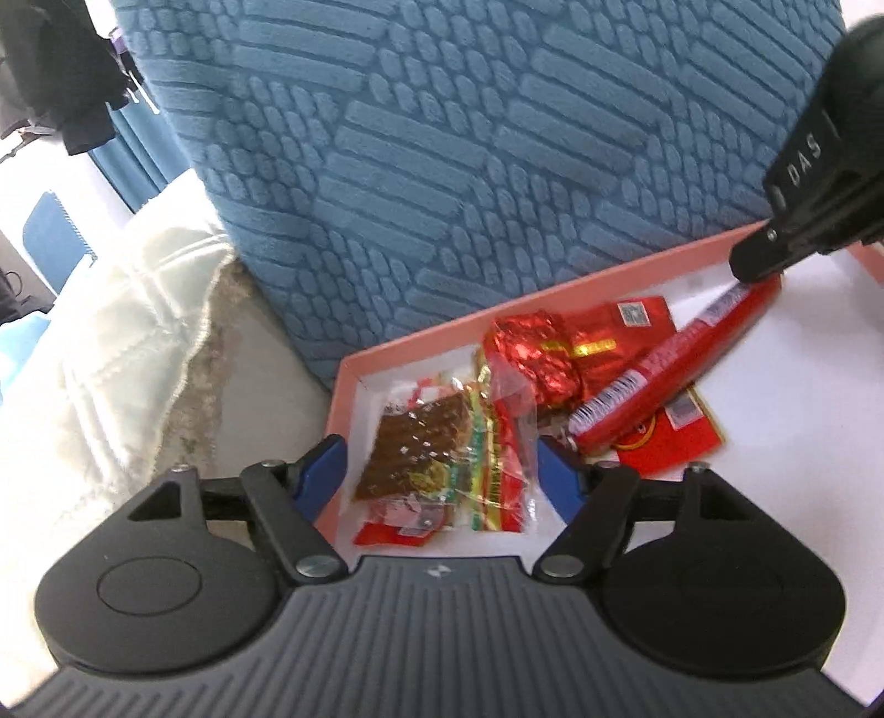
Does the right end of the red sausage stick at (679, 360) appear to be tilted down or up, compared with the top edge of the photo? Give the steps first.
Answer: Ends: right (776, 272); left (574, 440)
Result: Up
